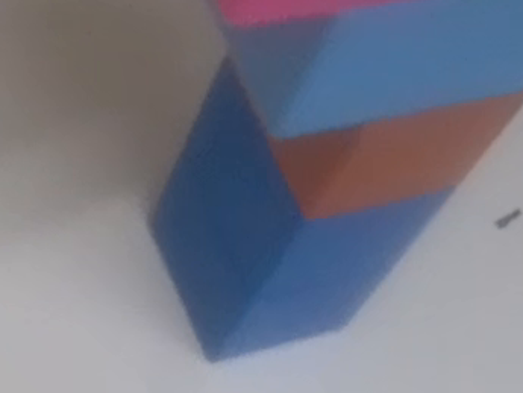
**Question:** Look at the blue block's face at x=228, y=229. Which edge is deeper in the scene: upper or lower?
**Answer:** Lower

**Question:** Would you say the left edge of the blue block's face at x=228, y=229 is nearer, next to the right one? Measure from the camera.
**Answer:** No

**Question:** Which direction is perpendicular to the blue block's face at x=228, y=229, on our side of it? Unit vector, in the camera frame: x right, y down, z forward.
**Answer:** (-0.77, 0.10, -0.63)

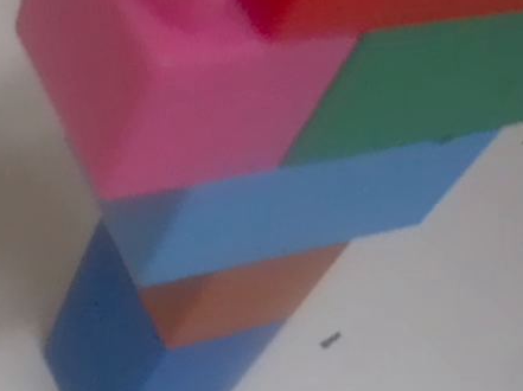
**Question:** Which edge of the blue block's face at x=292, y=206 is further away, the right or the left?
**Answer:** Right

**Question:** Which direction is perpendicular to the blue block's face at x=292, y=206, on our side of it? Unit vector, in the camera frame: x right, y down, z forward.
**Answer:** (0.46, 0.68, -0.56)

